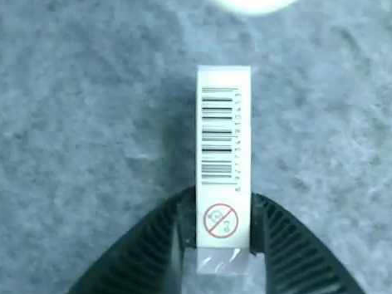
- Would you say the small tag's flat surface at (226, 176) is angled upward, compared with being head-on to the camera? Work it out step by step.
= Normal (right, down, forward): [-0.08, 0.24, -0.97]
Result: no
